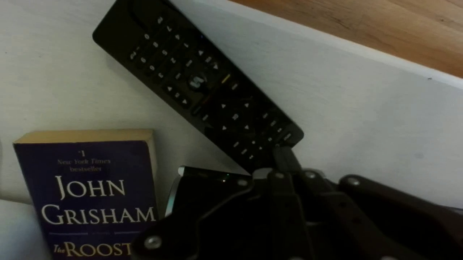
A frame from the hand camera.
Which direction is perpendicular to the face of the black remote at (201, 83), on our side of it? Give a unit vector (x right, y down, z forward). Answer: [0.01, 0.34, -0.94]
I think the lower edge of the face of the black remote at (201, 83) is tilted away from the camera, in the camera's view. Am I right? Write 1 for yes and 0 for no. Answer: 1
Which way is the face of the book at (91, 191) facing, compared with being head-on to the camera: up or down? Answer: Down.
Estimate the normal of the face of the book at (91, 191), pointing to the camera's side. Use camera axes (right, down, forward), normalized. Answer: [0.01, 0.34, -0.94]
